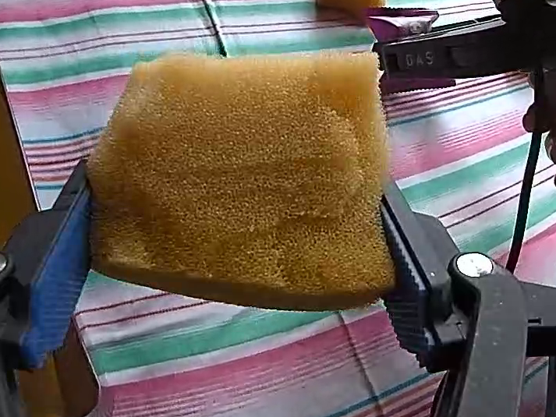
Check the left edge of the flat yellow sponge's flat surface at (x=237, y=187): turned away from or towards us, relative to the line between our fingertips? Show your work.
Normal (right, down, forward): (-0.05, -0.31, -0.95)
Line between the fingertips: (0.99, -0.02, 0.12)
Result: Away
